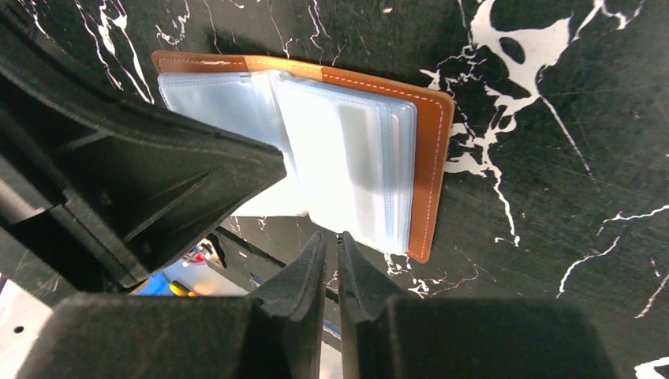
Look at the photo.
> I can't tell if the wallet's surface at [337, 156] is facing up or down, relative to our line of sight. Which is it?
Down.
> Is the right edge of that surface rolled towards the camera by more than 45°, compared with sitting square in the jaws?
No.
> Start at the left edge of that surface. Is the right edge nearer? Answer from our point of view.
Yes.
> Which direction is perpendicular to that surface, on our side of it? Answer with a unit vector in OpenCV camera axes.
(-0.53, 0.61, -0.58)
